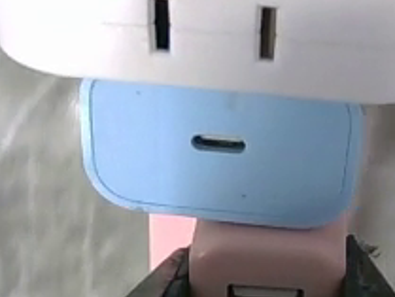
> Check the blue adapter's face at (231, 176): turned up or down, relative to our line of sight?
Down.
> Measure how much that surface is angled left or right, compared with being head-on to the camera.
7° left.
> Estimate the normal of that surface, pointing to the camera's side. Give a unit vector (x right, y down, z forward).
[-0.15, 0.49, -0.86]
